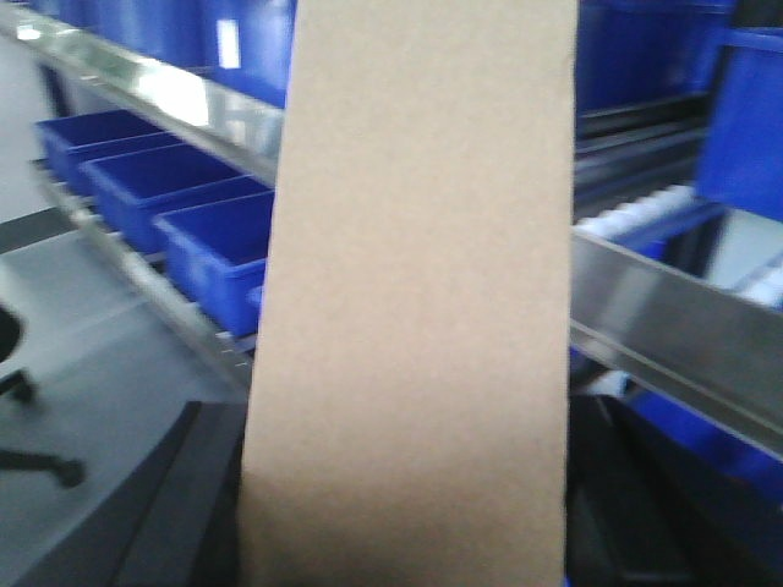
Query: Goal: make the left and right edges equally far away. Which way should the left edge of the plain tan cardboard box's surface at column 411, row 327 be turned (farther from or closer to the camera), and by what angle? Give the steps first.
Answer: Normal (right, down, forward): [-0.04, -0.12, -0.99]
Result: 0 degrees.
